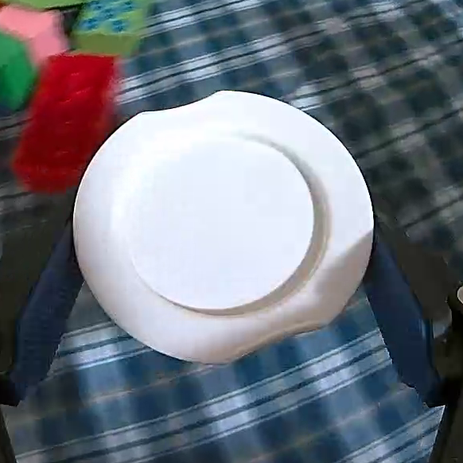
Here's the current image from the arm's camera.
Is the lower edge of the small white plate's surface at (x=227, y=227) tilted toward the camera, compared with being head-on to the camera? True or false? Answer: True.
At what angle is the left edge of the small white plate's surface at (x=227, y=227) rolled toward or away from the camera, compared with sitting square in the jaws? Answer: 0 degrees.
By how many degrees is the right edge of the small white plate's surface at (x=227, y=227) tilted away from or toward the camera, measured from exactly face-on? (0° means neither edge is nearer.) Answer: Away from the camera by 2 degrees.
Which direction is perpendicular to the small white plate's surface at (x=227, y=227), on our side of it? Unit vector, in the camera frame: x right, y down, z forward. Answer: (0.04, -0.26, -0.97)
